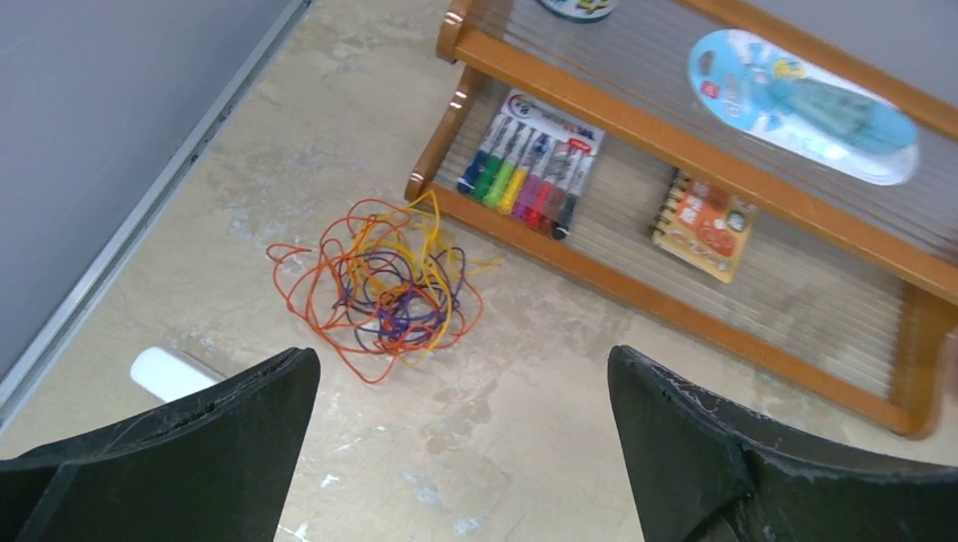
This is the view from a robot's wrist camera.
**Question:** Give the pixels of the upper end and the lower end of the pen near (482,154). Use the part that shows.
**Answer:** (504,113) and (462,193)

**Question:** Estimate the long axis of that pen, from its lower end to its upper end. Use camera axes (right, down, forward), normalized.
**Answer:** (0.41, -0.85, 0.34)

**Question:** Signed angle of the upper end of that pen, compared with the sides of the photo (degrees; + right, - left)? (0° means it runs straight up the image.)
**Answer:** 28

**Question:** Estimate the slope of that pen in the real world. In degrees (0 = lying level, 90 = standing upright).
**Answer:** 2°

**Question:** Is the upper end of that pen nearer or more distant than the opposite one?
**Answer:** more distant

